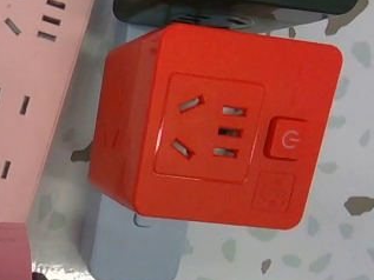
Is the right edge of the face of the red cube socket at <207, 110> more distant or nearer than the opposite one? more distant
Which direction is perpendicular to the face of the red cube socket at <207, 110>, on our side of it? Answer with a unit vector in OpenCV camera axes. [0.40, 0.07, -0.91]
